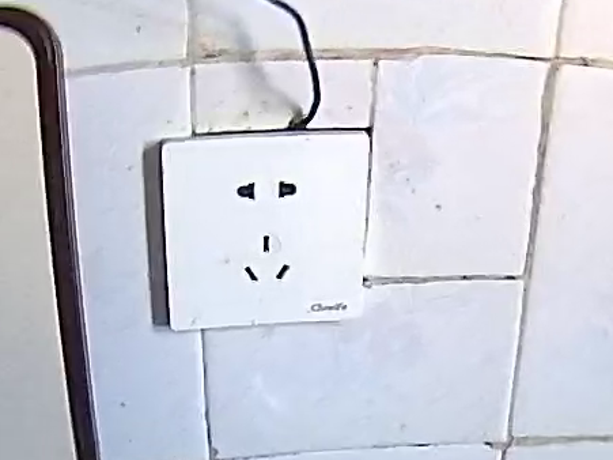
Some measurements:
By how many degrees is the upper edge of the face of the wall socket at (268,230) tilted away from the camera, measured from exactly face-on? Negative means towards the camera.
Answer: -21
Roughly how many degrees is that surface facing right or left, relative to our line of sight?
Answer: right by 7 degrees
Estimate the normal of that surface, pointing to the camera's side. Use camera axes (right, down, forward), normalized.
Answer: (0.15, 0.35, -0.93)
